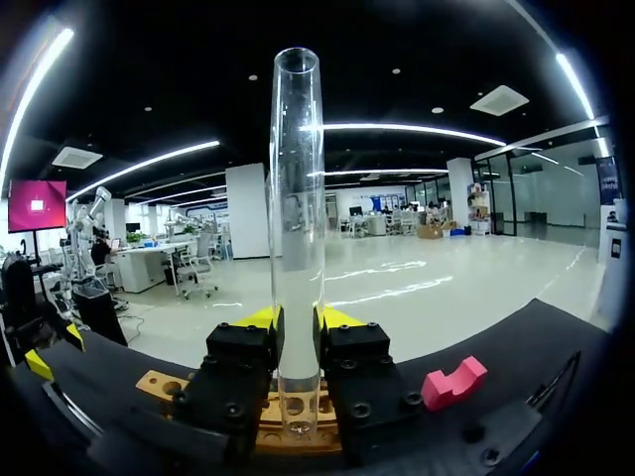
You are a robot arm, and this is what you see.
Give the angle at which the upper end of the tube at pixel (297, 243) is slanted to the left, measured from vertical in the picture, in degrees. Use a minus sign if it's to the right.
1
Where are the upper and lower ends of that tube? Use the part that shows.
(298, 48) and (301, 436)
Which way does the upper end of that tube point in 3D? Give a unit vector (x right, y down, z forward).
(0.00, -1.00, -0.05)
